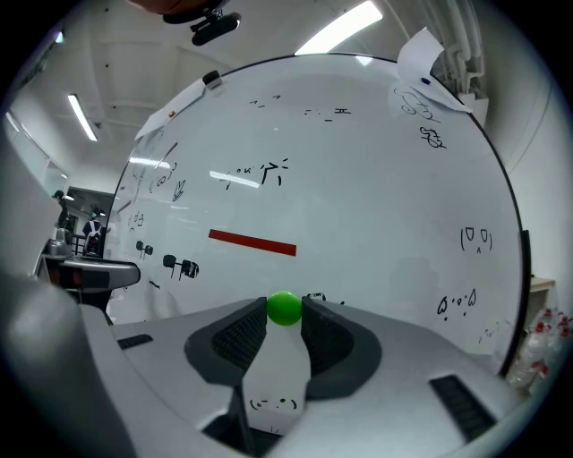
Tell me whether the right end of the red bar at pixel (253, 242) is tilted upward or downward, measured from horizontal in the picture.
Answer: down
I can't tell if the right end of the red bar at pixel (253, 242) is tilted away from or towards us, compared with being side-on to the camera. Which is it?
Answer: towards
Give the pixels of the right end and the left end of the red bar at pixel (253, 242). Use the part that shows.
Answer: (296, 250) and (209, 233)
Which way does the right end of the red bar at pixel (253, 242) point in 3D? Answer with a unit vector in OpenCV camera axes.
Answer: [0.96, 0.14, -0.23]
